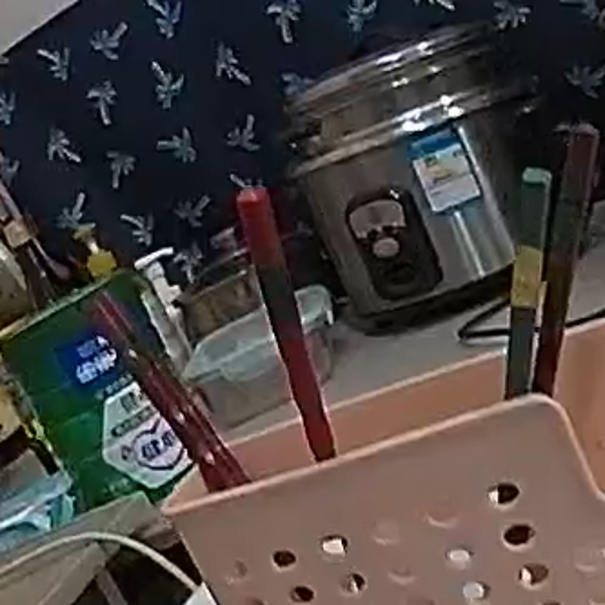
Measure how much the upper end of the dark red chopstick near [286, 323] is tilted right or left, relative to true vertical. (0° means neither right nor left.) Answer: 7° right.
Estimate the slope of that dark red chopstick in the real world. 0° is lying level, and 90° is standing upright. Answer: 65°.
